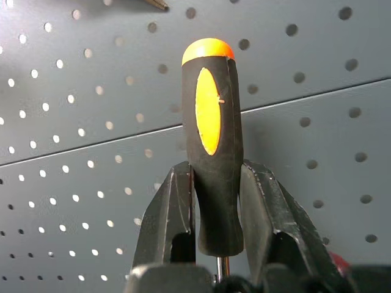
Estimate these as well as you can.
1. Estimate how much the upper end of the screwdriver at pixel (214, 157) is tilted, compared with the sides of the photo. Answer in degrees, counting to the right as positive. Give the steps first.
Ends: upper (205, 38); lower (224, 280)
Result: -4
